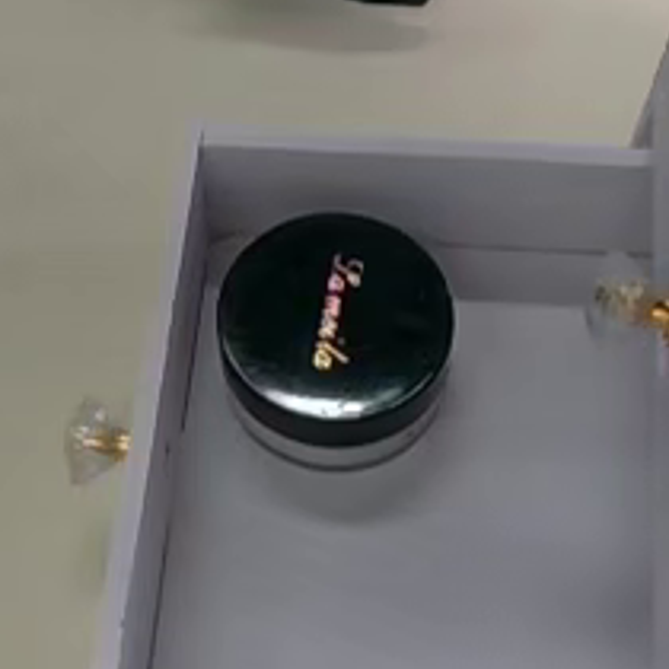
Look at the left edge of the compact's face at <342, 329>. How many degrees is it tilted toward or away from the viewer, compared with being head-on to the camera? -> Toward by 4 deg.
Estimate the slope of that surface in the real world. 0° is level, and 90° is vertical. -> 3 deg.
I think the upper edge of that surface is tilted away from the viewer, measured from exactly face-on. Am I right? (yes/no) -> Yes.
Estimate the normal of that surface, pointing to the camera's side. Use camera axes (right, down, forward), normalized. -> x=0.06, y=-0.42, z=-0.90
